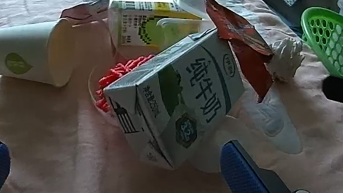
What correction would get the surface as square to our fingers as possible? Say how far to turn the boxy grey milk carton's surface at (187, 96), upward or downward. turn it 23 degrees down
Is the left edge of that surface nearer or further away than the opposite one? nearer
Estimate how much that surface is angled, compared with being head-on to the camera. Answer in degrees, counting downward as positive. -3
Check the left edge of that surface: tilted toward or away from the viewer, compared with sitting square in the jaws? toward
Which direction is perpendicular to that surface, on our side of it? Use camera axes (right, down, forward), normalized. (0.71, -0.04, -0.71)
